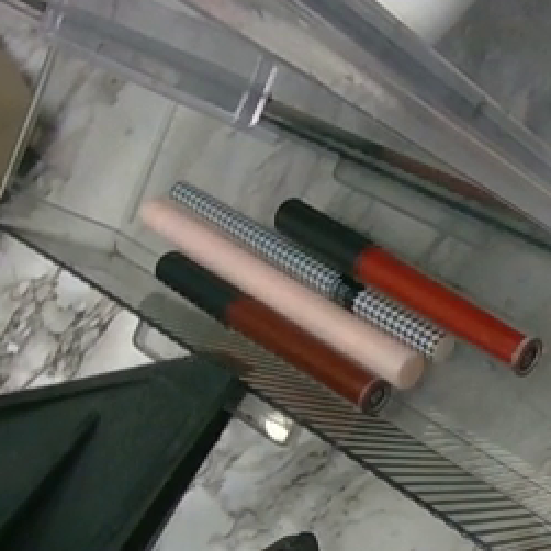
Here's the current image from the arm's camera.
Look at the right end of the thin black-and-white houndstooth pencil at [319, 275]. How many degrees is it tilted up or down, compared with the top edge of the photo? down by 31°
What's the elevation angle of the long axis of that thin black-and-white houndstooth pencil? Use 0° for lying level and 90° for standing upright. 1°
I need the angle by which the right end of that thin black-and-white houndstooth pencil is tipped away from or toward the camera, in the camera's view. toward the camera by 43°
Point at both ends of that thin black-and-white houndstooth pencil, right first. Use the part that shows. [451, 354] and [172, 187]
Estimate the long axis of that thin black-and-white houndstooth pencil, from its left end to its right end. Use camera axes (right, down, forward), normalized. (0.61, 0.38, -0.69)
